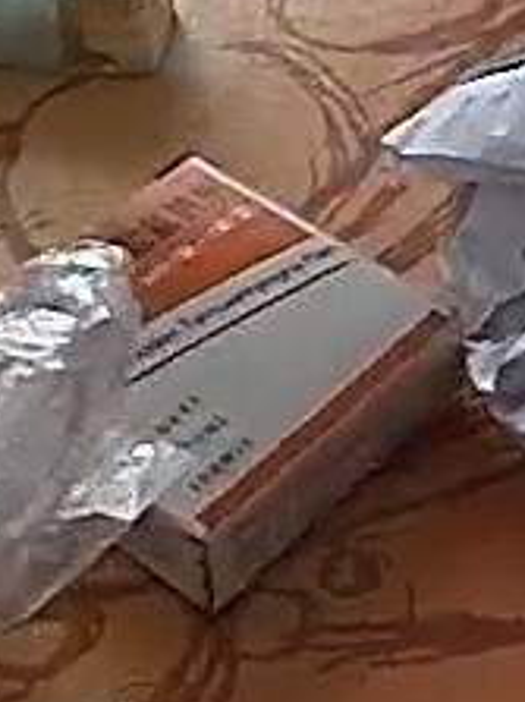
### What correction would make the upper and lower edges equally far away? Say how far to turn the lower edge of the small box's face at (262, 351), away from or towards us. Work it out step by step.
Normal (right, down, forward): [-0.01, -0.66, -0.75]
Result: Turn it 42 degrees away from us.

